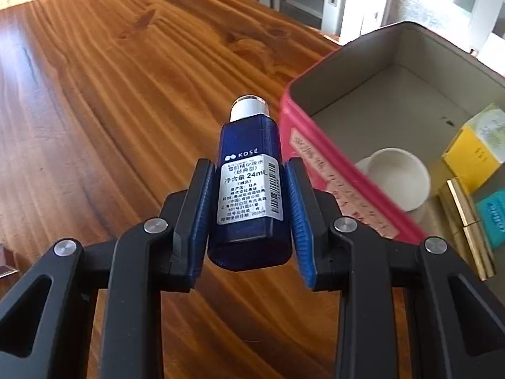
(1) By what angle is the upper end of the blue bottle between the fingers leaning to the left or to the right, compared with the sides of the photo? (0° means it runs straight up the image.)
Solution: 0°
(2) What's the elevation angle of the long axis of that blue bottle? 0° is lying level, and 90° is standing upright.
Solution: 14°
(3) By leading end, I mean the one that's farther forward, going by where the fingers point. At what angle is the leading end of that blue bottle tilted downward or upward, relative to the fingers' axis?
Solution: 14° upward
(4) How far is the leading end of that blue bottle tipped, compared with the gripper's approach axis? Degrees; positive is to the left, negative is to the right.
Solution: -1
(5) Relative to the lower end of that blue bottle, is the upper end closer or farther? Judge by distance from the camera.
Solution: farther
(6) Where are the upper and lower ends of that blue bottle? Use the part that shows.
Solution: (249, 95) and (250, 270)
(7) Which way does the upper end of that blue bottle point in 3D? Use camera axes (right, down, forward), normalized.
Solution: (-0.01, -0.75, 0.67)
